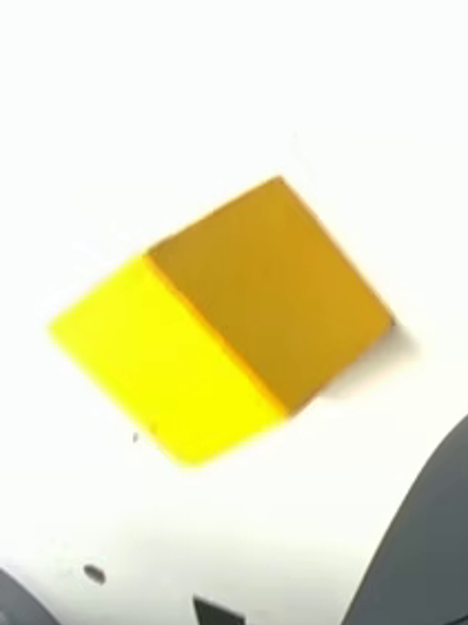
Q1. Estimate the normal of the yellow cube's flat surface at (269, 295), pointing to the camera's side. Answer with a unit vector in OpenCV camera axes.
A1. [0.50, -0.37, -0.79]

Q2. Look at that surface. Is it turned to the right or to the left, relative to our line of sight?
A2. right

